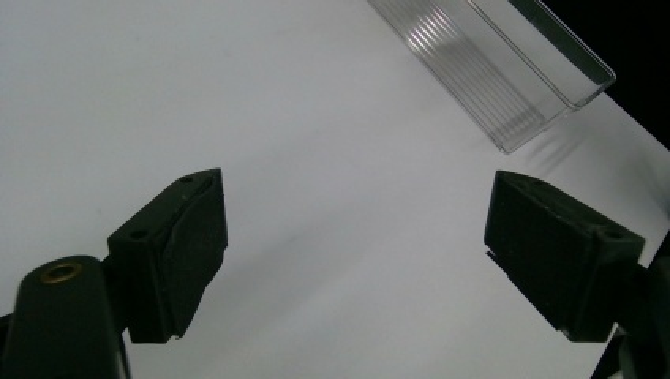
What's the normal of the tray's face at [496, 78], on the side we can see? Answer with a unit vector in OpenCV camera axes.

(-0.86, 0.44, -0.27)

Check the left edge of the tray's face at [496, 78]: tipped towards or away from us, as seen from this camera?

away from us

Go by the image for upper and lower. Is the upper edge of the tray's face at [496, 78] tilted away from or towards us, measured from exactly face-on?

towards us

